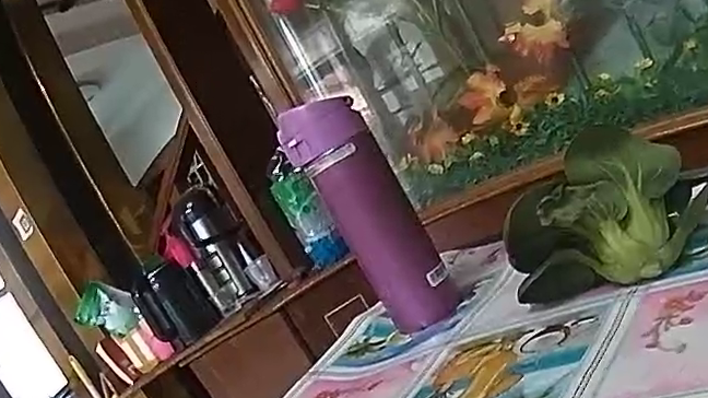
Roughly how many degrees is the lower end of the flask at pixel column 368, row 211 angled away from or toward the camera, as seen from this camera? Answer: Away from the camera by 4 degrees.
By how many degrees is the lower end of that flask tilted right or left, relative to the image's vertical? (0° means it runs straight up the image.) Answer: Right by 29 degrees.
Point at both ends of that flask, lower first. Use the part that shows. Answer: column 434, row 327 and column 304, row 97
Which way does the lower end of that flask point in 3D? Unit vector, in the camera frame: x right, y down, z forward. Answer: (0.50, 0.87, 0.03)
